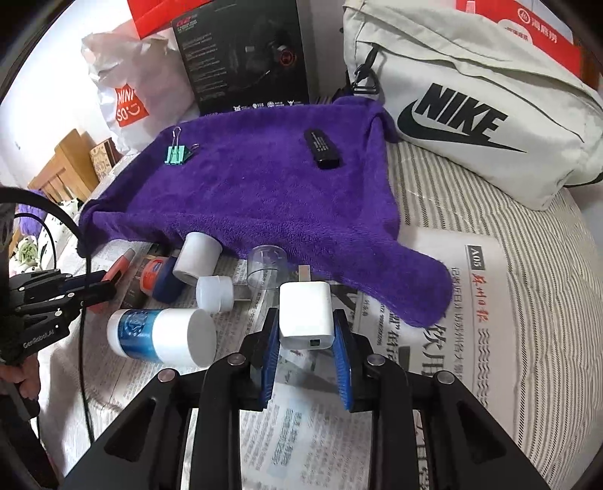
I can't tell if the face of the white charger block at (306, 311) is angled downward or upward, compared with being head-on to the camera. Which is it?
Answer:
Upward
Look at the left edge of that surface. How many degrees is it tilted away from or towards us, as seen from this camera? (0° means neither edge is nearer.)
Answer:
Away from us by 3°
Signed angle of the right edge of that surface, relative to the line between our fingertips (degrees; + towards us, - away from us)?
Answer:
3
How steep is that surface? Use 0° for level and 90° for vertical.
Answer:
6°
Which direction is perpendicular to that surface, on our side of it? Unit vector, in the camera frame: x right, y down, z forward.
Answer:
(-0.07, -0.62, -0.78)
